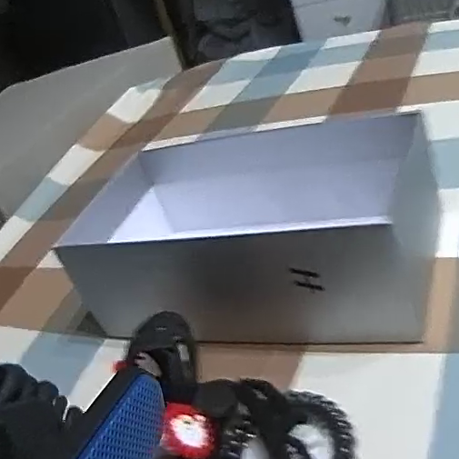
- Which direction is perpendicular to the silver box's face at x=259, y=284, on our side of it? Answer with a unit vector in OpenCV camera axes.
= [-0.38, 0.59, -0.71]
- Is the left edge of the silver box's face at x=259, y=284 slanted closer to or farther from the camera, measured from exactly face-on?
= farther
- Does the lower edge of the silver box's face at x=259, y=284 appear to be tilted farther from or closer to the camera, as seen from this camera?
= farther
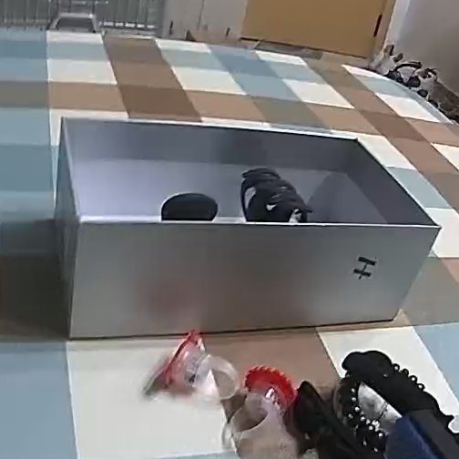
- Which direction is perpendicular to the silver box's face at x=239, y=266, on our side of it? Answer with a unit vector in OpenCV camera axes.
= [0.30, 0.58, -0.76]
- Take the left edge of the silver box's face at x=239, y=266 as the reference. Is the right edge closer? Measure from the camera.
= nope
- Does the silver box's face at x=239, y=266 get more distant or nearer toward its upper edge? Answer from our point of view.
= nearer
